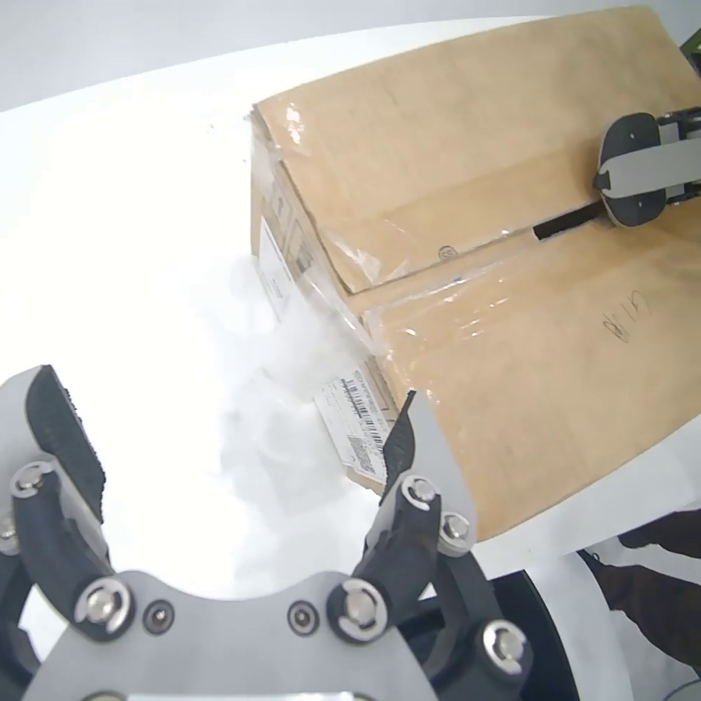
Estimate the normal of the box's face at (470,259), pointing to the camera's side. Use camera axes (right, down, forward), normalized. x=0.32, y=-0.17, z=-0.93
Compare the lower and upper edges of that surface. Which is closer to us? Lower.
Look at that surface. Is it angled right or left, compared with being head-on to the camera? Right.
